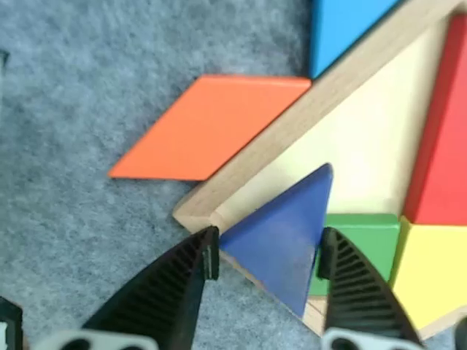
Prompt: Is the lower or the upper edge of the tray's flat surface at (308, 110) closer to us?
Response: the upper edge

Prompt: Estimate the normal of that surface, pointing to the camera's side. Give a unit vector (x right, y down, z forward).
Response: x=-0.03, y=0.44, z=-0.90

